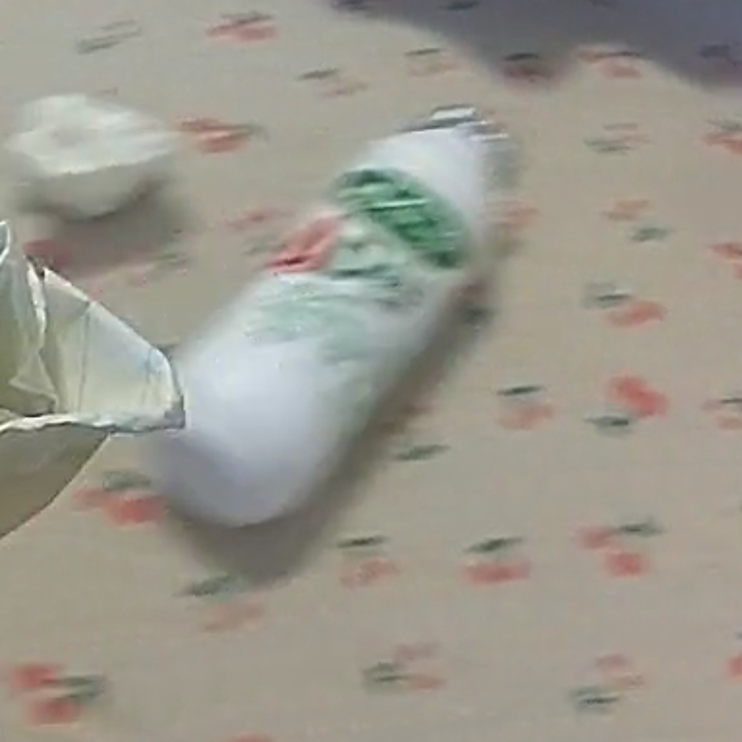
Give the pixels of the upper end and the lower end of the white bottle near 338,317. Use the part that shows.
485,117 and 183,512
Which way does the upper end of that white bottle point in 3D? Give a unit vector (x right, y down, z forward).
(0.53, -0.70, 0.48)
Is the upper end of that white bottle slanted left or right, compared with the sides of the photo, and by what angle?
right by 37°
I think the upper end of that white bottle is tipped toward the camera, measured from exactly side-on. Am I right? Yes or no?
no
